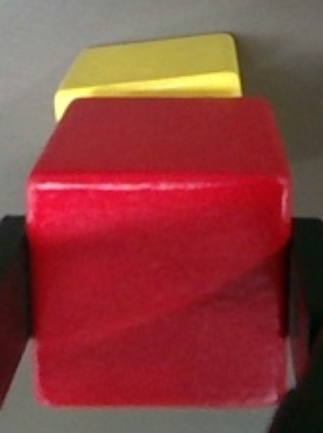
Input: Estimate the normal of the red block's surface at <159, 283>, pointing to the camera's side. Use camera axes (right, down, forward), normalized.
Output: [-0.05, 0.42, -0.90]
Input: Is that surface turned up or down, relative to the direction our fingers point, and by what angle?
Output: Down by 2 degrees
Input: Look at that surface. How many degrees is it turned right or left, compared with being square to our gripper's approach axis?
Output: Right by 1 degree
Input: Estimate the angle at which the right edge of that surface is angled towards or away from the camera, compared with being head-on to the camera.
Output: Towards by 3 degrees
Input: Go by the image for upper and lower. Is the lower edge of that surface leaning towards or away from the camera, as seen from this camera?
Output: Away
